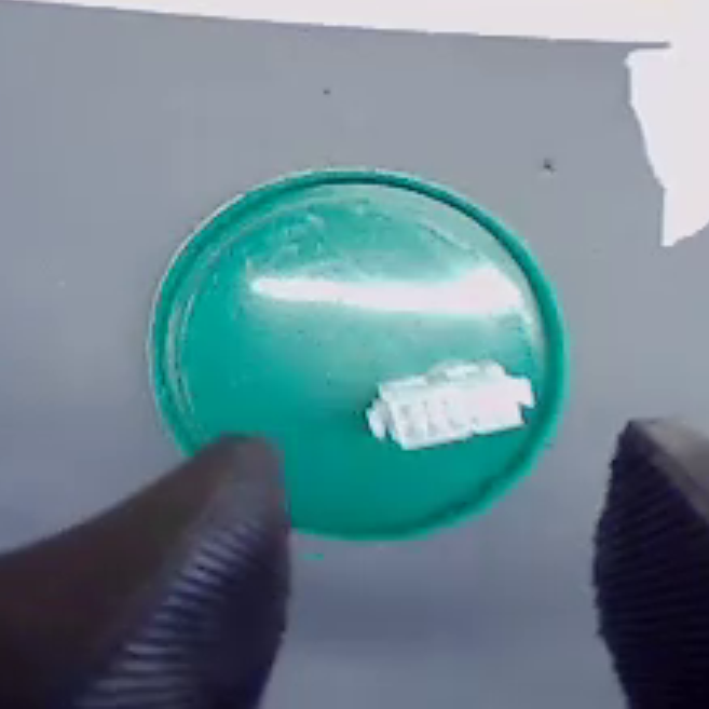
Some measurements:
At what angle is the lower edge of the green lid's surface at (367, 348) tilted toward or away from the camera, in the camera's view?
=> Away by 6°
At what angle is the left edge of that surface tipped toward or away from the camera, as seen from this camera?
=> Away by 2°
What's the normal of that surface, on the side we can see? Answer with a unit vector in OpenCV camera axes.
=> x=-0.06, y=0.11, z=-0.99
